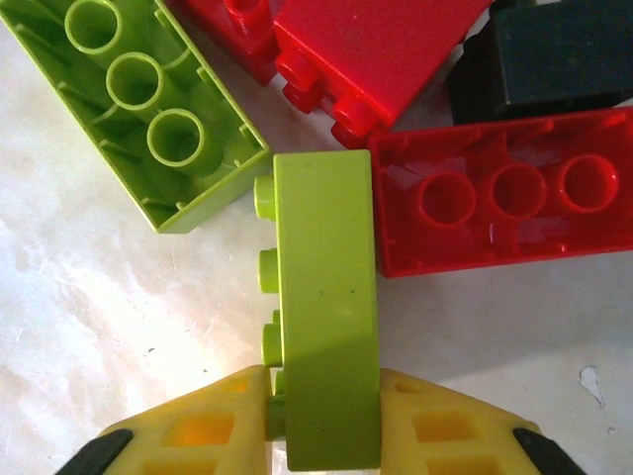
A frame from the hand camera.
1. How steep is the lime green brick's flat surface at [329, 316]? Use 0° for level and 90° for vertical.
1 degree
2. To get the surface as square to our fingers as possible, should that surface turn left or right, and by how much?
turn it 1 degree right
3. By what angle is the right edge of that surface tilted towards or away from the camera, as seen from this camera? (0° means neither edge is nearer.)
2 degrees away from the camera
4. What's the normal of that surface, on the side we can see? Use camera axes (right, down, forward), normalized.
[-0.01, -0.01, -1.00]
